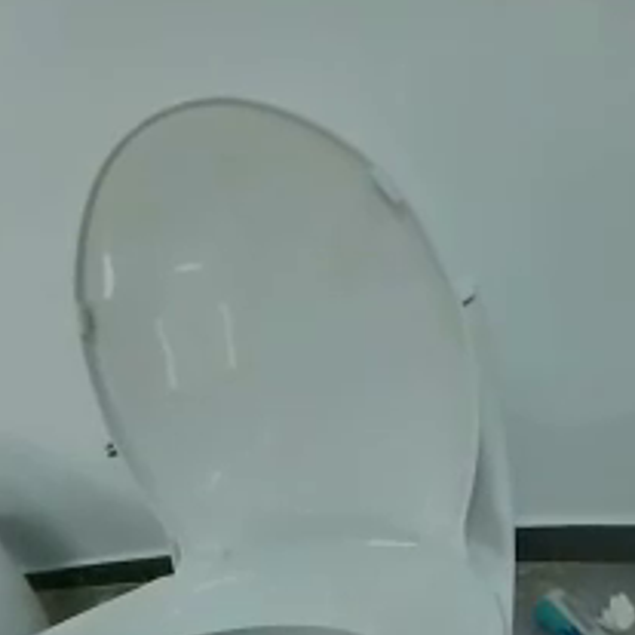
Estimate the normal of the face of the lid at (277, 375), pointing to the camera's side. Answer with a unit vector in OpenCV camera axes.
(-0.20, 0.15, -0.97)
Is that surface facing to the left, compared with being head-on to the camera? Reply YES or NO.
YES
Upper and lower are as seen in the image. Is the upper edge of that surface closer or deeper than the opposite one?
closer
